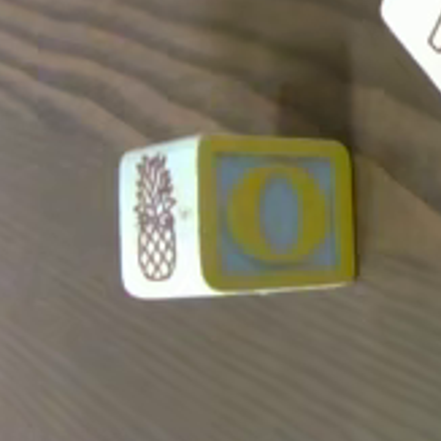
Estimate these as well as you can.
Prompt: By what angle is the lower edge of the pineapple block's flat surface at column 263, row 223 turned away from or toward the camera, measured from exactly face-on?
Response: Toward the camera by 4°.

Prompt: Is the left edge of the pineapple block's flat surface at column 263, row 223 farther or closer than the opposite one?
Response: Closer.

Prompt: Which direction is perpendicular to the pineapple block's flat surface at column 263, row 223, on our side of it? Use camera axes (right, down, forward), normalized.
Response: x=0.43, y=-0.07, z=-0.90

